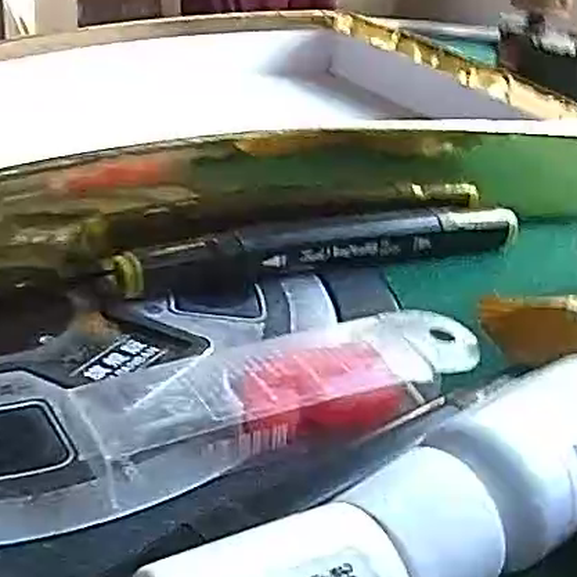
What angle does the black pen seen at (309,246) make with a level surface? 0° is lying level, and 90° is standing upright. 0°
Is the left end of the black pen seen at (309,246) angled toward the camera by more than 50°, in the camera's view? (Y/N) N
